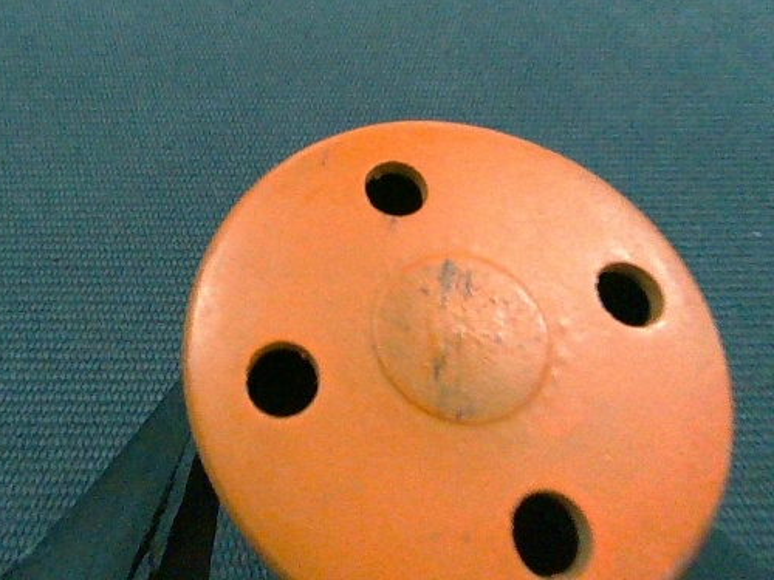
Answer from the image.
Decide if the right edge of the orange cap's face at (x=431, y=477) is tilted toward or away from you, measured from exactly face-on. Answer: Away from me
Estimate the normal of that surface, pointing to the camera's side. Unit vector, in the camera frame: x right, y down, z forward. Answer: [0.15, -0.19, -0.97]
